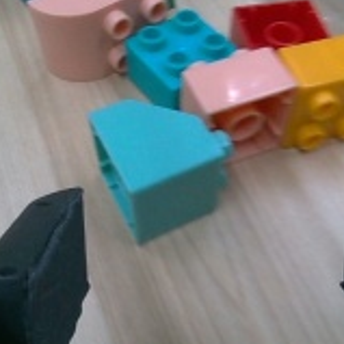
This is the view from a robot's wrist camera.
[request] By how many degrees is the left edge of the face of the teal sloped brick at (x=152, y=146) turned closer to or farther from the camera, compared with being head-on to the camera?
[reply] Farther from the camera by 3 deg
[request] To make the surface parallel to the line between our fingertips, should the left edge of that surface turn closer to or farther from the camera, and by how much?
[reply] Turn it closer to the camera by 1 deg
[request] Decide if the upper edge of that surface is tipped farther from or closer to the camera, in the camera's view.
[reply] Farther from the camera
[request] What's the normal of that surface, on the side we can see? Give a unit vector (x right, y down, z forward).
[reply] x=-0.01, y=-0.54, z=-0.84
